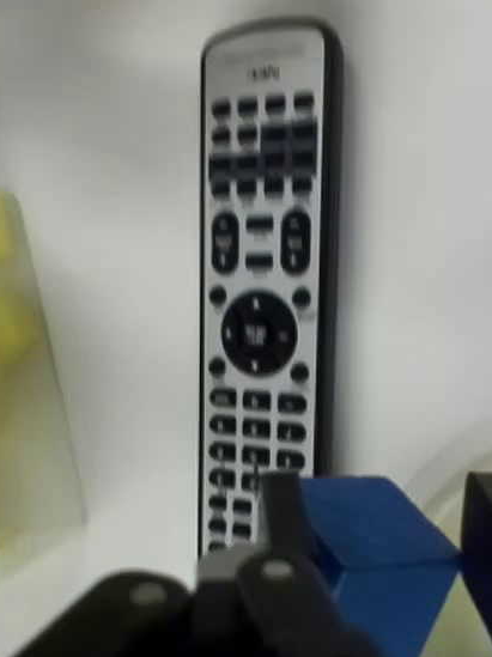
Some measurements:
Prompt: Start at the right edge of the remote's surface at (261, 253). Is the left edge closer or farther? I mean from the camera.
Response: Farther

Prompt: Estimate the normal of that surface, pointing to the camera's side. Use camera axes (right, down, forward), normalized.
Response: (-0.47, 0.03, -0.88)

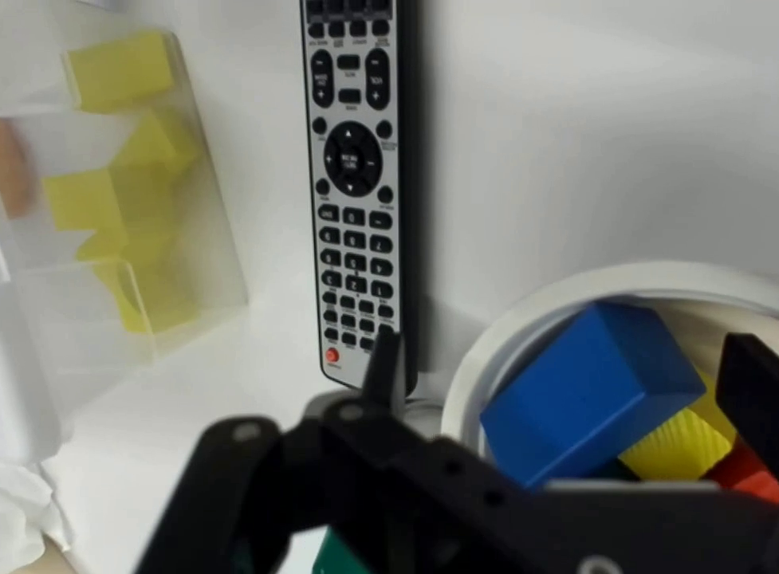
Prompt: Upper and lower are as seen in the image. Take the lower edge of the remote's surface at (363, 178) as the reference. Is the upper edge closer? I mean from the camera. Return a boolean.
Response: True

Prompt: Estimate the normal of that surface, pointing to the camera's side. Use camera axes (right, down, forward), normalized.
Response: (-0.60, 0.26, -0.75)

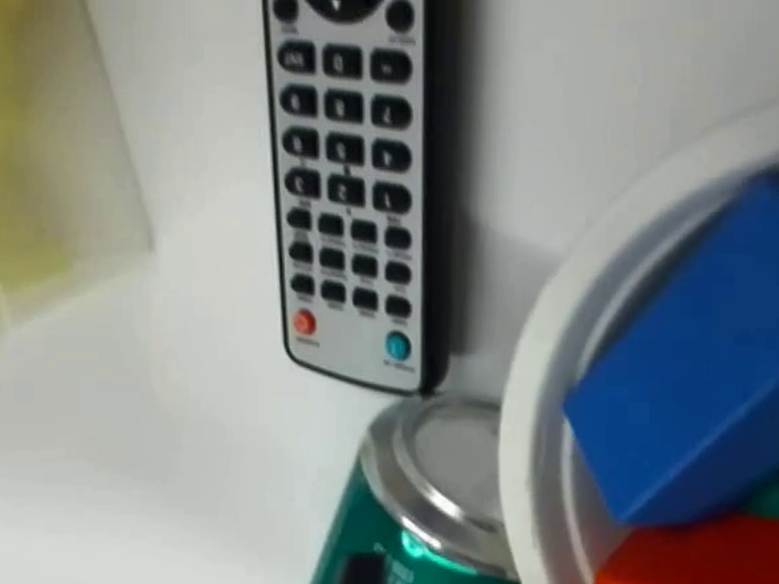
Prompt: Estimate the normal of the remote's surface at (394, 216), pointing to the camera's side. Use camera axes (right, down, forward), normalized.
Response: (-0.54, 0.28, -0.79)

